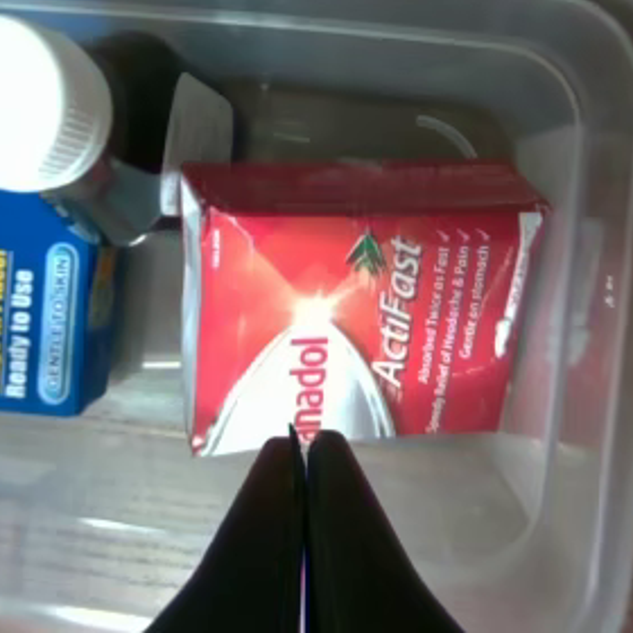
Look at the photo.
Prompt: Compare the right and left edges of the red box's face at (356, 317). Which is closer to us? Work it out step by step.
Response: Normal (right, down, forward): (0.11, 0.31, -0.94)
Result: left

